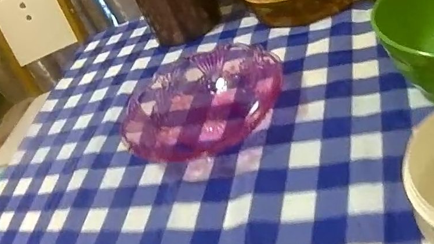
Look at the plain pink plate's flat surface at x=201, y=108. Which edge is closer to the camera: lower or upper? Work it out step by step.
Normal (right, down, forward): x=-0.39, y=-0.70, z=-0.59
Result: Lower.
